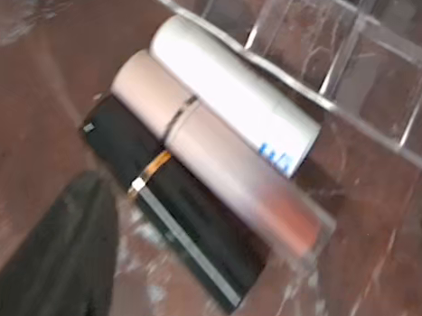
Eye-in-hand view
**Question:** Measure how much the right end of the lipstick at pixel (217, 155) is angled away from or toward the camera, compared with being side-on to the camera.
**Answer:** 7° toward the camera.

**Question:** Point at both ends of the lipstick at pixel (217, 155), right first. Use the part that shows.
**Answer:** (319, 252) and (123, 65)

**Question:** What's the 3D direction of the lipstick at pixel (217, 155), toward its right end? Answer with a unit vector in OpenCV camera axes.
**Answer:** [0.77, 0.63, -0.12]

